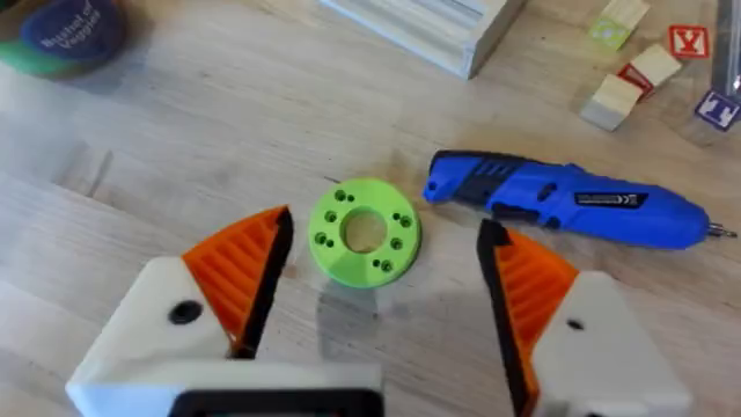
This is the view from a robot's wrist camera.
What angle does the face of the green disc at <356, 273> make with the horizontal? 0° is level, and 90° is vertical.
1 degree
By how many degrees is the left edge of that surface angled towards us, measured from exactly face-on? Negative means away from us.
-7
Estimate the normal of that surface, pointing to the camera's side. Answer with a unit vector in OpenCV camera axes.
(-0.09, -0.24, -0.97)
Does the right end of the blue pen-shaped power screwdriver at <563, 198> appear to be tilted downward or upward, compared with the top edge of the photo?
down
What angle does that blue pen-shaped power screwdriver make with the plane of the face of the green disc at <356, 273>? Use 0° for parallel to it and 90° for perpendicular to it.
4 degrees
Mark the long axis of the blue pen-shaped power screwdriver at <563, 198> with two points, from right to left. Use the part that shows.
<736, 238> and <430, 168>
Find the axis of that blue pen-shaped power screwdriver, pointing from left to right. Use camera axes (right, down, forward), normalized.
(0.94, 0.25, -0.23)
